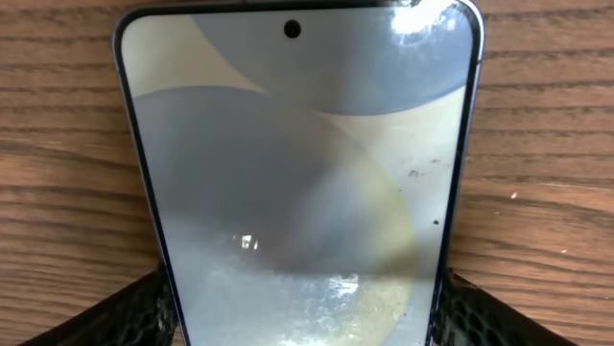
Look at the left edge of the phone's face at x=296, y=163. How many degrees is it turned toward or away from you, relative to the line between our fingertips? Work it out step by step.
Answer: Normal (right, down, forward): (-0.03, 0.36, -0.93)
Line between the fingertips: (1.00, 0.01, 0.00)
Result: Away from me by 2°.
